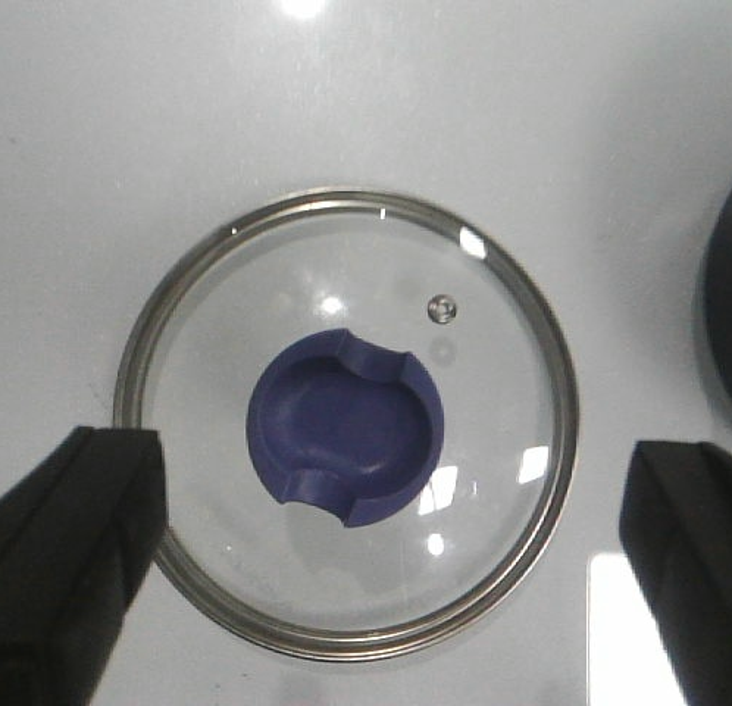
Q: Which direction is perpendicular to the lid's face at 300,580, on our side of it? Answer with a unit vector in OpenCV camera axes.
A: x=-0.01, y=-0.02, z=-1.00
